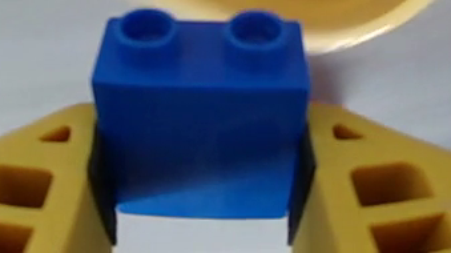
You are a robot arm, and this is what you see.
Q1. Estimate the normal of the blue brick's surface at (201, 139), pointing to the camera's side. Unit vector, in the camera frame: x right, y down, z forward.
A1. [0.00, 0.72, -0.70]

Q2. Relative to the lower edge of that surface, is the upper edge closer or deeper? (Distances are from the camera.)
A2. Closer

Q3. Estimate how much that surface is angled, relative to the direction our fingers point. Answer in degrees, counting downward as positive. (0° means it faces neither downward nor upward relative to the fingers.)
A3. -9

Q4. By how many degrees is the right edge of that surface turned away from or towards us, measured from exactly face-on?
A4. 3 degrees towards us

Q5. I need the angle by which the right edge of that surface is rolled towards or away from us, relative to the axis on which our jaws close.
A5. 1 degree towards us

